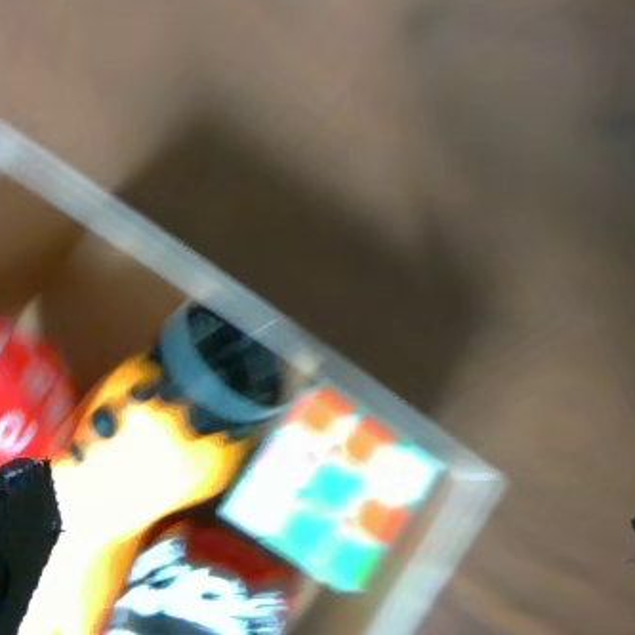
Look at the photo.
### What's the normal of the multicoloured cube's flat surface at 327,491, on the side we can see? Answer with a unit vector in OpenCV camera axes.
x=0.02, y=-0.04, z=-1.00

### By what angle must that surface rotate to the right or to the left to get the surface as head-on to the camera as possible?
Turn it left by 2 deg

